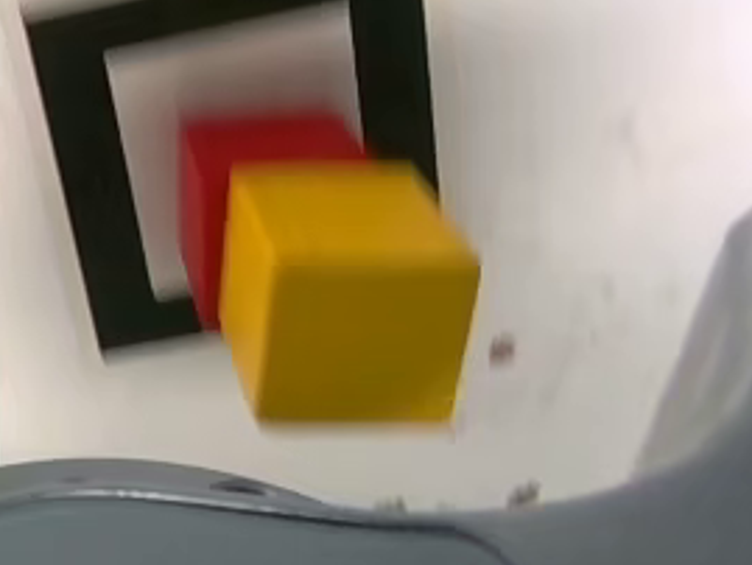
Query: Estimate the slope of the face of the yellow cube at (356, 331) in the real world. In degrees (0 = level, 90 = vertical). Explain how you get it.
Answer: Normal (right, down, forward): (0.29, 0.50, -0.81)
Up: (0.28, 0.51, -0.81)
Result: 1°
